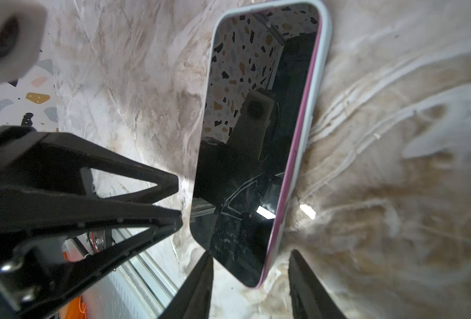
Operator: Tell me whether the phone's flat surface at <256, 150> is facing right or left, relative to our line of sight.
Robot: Left
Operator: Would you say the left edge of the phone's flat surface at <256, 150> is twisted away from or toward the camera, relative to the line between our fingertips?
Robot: Away from the camera
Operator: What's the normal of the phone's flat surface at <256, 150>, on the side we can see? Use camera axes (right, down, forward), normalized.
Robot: [-0.61, 0.03, -0.79]
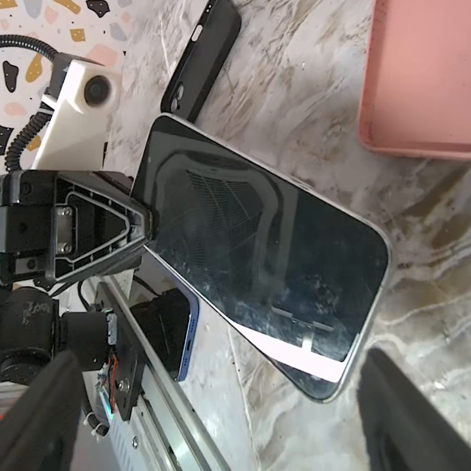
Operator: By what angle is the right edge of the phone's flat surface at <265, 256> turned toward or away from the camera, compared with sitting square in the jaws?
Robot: 40 deg toward the camera
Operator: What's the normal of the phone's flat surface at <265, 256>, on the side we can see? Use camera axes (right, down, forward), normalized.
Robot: [-0.61, 0.03, -0.79]
